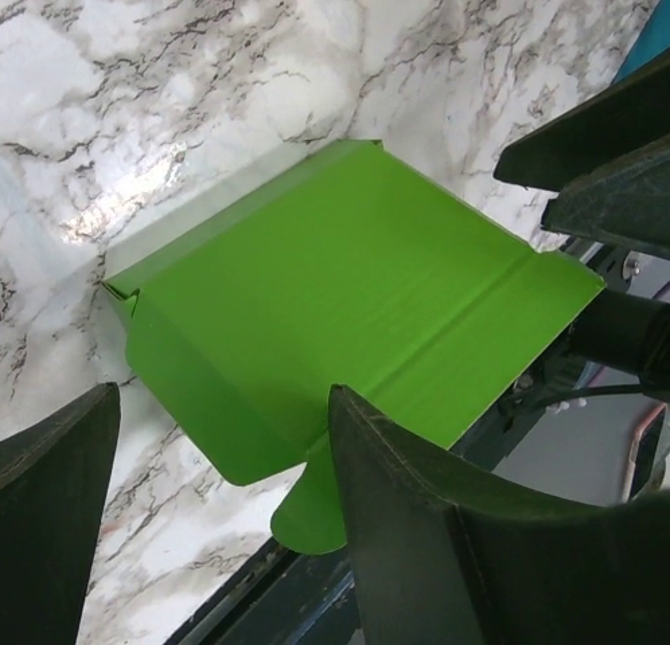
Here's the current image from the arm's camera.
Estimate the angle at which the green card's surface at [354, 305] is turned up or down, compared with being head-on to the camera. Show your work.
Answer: Normal (right, down, forward): [0.17, -0.56, -0.81]
Result: up by 36 deg
